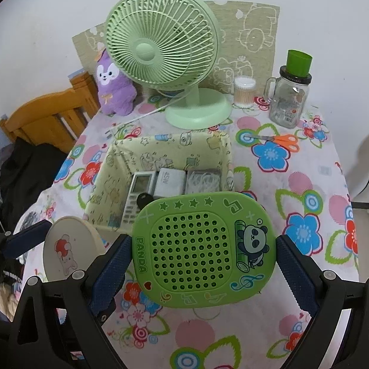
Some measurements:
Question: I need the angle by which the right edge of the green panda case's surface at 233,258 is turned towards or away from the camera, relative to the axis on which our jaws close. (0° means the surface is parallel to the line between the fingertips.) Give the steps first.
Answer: Normal (right, down, forward): [-0.10, -0.30, -0.95]
Line between the fingertips: [0.99, 0.00, -0.11]
Result: 0°

